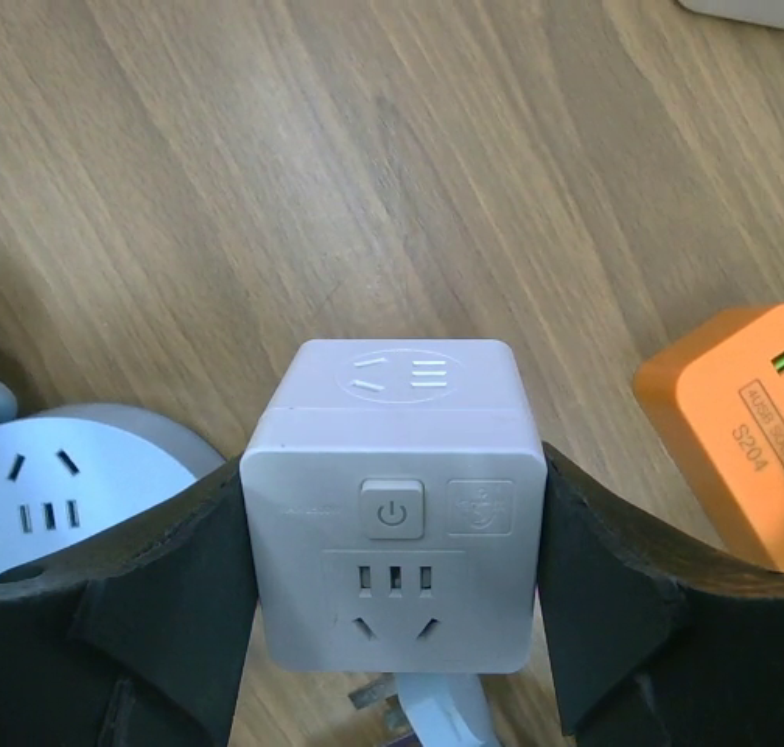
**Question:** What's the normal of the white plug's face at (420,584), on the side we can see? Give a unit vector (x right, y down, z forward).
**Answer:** (-0.06, 0.37, -0.93)

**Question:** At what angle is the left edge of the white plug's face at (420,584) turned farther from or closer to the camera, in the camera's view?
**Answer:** Farther from the camera by 1 degree

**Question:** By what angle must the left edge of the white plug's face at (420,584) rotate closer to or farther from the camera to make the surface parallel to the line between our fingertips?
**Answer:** Turn it closer to the camera by 1 degree

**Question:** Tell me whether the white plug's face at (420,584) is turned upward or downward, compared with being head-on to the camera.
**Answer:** Downward

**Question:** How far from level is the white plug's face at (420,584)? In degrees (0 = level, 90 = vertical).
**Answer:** 20 degrees

